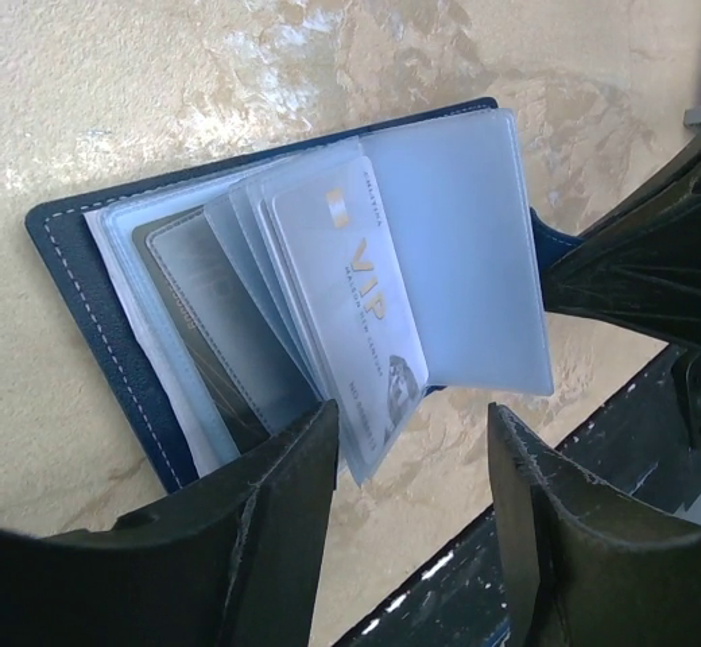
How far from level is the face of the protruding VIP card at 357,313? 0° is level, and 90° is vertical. 23°.
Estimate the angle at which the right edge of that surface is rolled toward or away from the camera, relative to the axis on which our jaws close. Away by 60°.
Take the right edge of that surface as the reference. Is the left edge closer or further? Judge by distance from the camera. Closer.
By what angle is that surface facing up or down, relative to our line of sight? Up by 2°.
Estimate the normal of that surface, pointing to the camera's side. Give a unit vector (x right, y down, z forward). (0.78, -0.01, -0.62)
